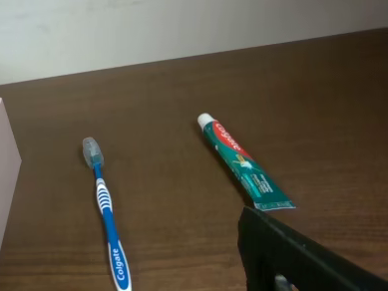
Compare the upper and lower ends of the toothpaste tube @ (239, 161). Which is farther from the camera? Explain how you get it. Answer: Ends: upper (199, 115); lower (284, 213)
Axis, lower to upper (right, down, forward): [-0.42, -0.61, 0.68]
Result: upper
